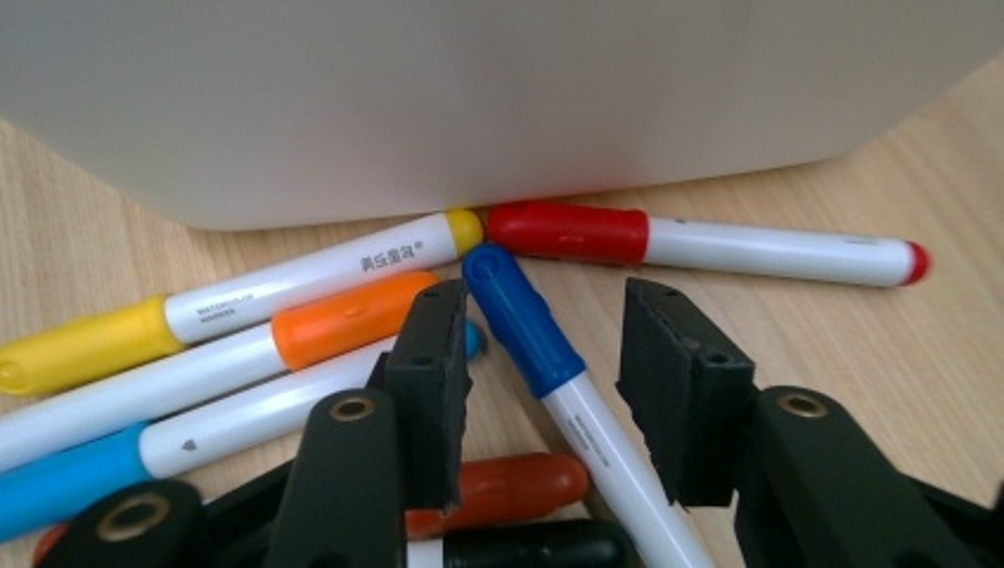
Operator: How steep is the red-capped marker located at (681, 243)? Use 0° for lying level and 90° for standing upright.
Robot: 2 deg.
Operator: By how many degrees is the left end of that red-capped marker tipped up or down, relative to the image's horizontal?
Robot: Up by 6 deg.
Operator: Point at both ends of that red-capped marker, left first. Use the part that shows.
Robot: (488, 223) and (929, 268)
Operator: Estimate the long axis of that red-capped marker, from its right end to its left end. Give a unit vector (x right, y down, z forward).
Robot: [-0.99, -0.09, -0.07]
